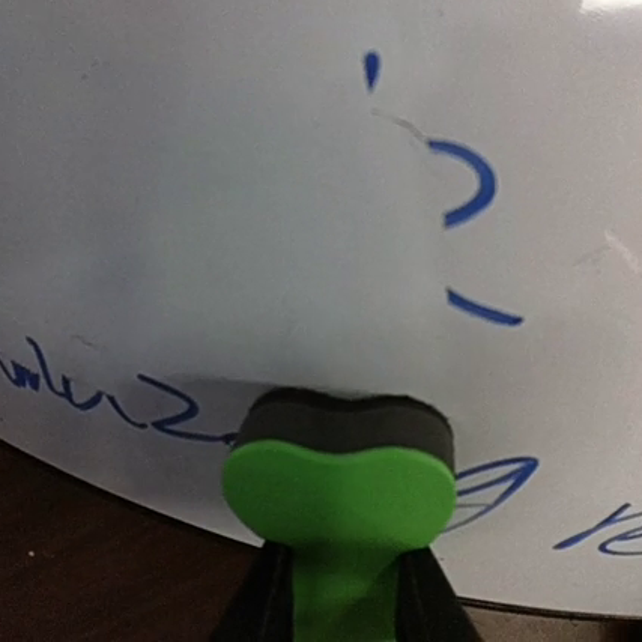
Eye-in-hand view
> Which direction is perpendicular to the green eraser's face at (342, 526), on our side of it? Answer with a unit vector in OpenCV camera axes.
[-0.14, 0.37, -0.92]
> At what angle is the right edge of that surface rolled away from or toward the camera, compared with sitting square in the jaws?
5 degrees toward
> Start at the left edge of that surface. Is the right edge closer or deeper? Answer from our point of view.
closer
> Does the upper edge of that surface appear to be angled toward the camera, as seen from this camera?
yes
